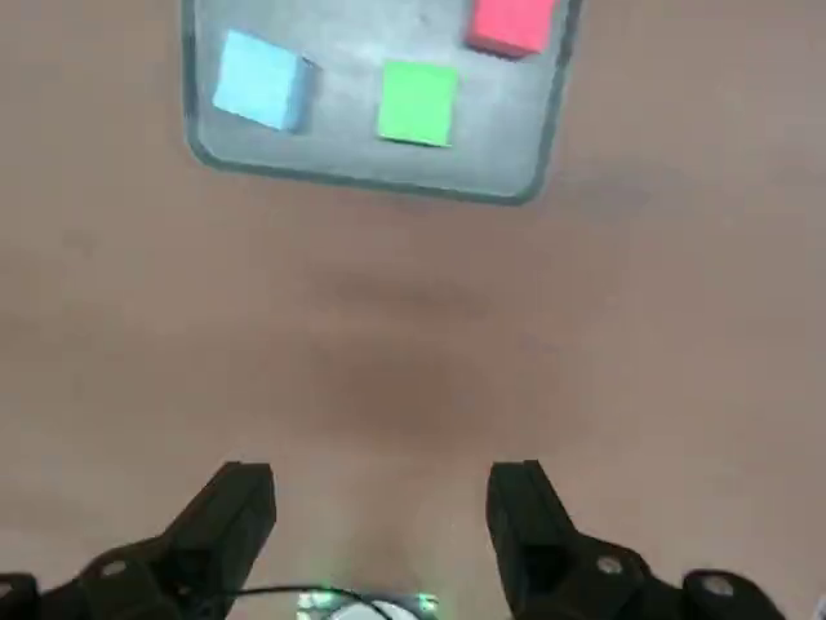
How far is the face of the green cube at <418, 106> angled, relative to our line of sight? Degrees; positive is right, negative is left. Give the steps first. Normal (right, down, forward): [-0.02, 0.35, -0.94]
Result: -1
